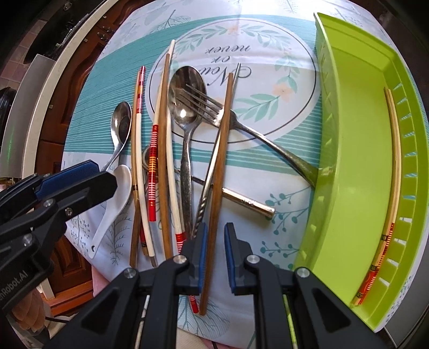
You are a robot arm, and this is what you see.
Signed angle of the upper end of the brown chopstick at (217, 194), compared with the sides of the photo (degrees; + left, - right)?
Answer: -7
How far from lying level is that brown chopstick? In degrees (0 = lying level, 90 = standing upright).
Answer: 2 degrees
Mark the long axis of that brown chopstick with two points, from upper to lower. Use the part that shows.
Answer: (230, 72) and (202, 315)
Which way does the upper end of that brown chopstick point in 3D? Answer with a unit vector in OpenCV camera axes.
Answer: (0.11, -0.99, 0.03)
